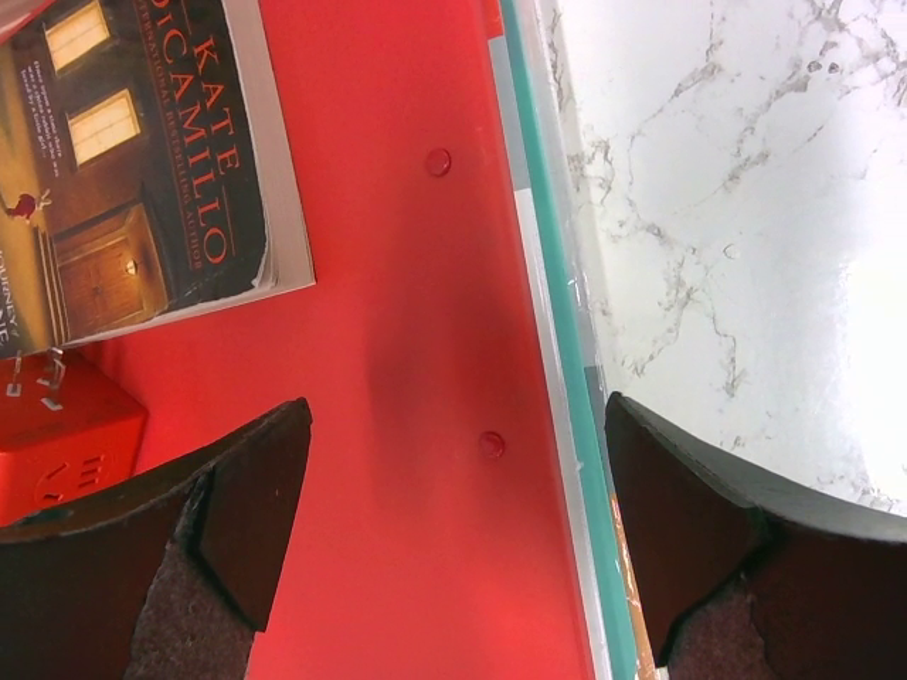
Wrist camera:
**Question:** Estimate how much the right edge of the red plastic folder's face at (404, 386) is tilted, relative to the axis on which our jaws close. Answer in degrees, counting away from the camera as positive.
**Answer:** -27

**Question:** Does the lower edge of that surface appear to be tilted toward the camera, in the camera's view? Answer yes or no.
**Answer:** no

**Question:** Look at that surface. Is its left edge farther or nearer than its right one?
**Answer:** farther

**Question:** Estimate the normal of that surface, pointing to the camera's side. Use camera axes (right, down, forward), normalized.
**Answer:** [-0.46, 0.14, -0.88]

